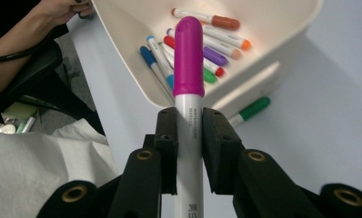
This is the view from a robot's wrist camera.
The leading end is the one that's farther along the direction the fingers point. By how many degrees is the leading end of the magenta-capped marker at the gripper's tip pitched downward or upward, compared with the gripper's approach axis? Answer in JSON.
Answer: {"direction": "up", "degrees": 63}
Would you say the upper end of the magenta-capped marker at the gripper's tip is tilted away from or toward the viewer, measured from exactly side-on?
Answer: Away.
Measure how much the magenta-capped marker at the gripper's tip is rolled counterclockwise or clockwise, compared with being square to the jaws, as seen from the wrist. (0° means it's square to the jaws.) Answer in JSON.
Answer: {"direction": "CW", "degrees": 1}
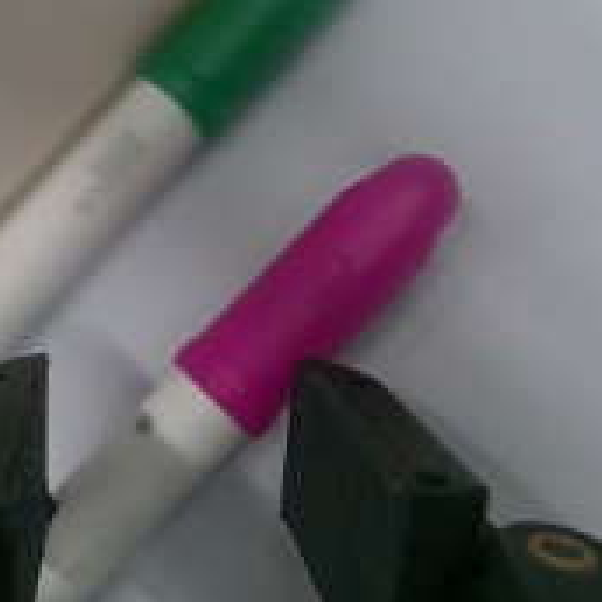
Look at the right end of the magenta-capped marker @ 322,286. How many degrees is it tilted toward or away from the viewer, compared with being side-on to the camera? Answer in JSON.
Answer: {"direction": "away", "degrees": 14}
